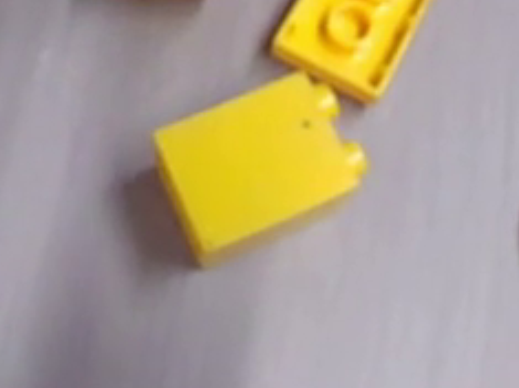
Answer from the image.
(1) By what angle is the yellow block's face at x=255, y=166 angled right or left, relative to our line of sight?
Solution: right by 5 degrees
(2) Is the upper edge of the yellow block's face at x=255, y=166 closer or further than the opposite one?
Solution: further
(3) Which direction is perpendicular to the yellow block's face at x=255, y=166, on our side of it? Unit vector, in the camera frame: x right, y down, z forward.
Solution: x=0.09, y=-0.20, z=-0.98
